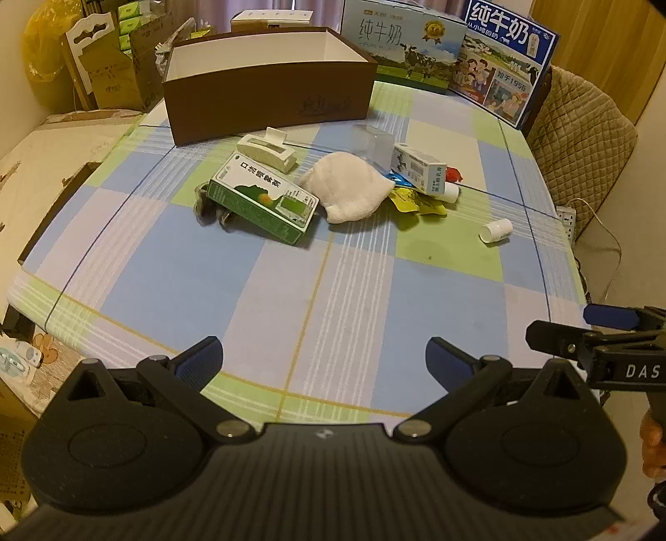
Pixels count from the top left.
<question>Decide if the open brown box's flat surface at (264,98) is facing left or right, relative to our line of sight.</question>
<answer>right</answer>
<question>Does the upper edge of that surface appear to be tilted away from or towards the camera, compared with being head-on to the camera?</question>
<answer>towards</answer>
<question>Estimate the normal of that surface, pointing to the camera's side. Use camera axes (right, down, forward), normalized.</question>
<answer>x=0.36, y=0.82, z=-0.44</answer>
